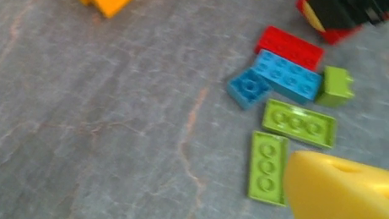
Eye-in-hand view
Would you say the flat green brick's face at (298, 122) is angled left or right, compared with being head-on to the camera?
right
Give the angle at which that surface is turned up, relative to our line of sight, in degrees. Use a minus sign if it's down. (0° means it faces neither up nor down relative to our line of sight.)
17
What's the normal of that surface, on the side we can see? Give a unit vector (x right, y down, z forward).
x=0.10, y=-0.29, z=-0.95
